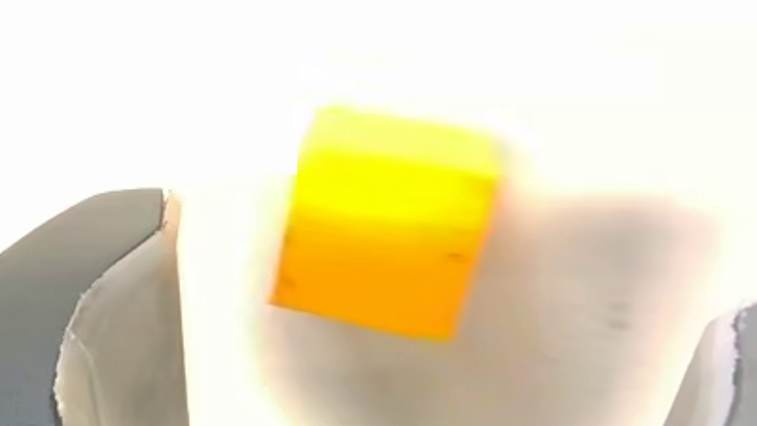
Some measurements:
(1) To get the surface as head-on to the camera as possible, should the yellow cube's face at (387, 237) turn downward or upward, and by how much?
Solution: turn it 19 degrees up
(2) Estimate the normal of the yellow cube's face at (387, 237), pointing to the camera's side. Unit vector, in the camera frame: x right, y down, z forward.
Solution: x=-0.02, y=0.30, z=-0.95
